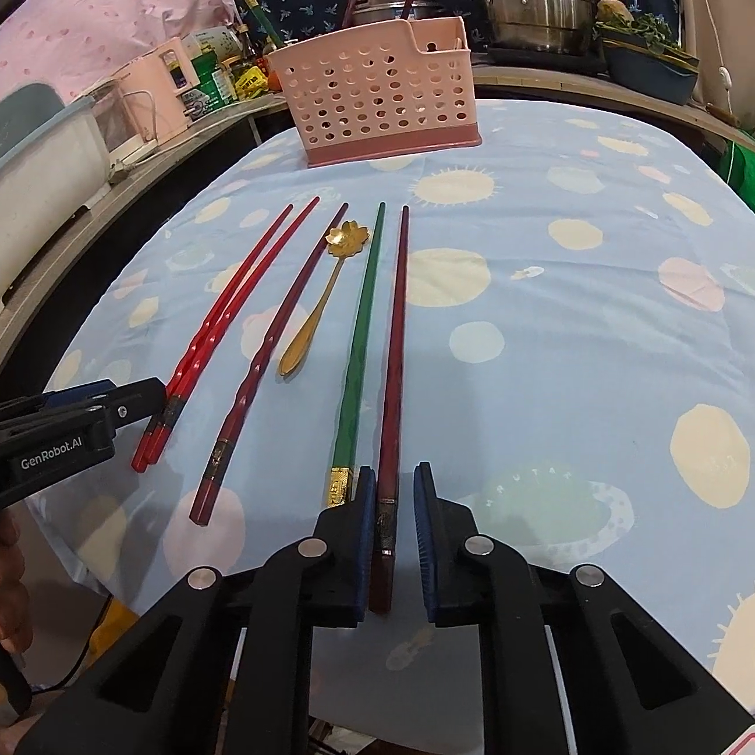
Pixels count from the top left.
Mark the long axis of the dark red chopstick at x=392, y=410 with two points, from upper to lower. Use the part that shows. x=405, y=205 and x=380, y=614
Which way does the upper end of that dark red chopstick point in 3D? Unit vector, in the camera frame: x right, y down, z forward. [0.08, -0.82, 0.57]
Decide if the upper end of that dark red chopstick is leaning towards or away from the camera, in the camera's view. Away
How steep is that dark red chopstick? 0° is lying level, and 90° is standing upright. 1 degree
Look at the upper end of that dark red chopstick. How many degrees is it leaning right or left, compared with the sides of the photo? 4 degrees right
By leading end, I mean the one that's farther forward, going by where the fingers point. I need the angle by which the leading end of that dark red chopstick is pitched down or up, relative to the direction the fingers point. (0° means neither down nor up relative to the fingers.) 42 degrees up
